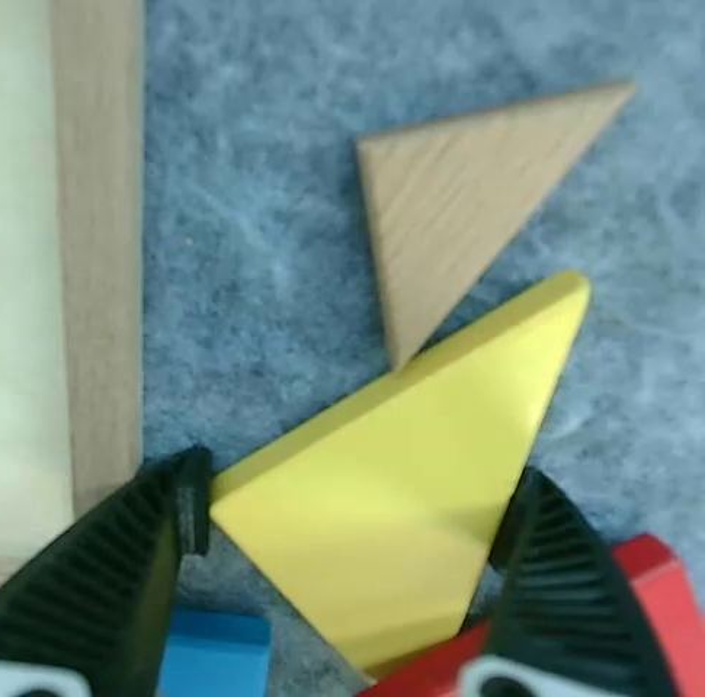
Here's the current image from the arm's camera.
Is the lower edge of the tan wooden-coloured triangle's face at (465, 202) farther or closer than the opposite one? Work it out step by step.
Normal (right, down, forward): (0.10, 0.42, -0.90)
Result: farther

